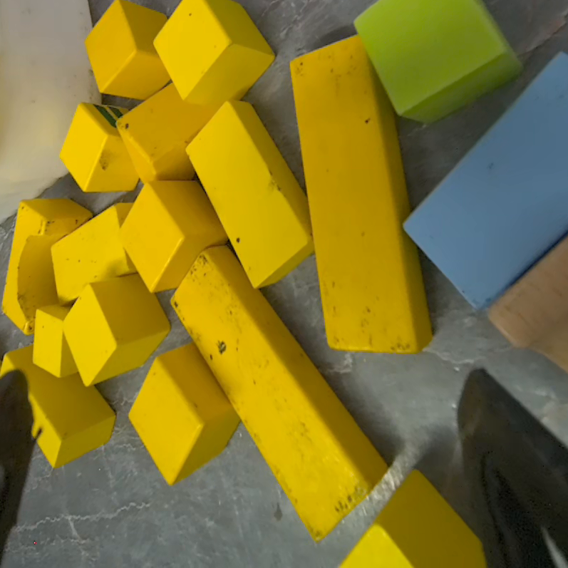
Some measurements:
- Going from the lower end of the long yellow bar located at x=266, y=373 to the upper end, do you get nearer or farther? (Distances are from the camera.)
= Farther
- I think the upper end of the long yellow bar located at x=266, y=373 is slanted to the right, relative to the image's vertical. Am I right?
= No
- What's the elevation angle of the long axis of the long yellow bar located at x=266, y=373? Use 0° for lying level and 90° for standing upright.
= 1 degree
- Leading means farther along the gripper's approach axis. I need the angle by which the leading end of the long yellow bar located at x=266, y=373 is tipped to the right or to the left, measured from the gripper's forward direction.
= Left by 39 degrees
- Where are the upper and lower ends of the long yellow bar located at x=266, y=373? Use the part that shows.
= x=194, y=262 and x=355, y=508
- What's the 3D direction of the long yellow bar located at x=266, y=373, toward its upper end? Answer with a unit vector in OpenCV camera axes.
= [-0.62, -0.75, 0.24]
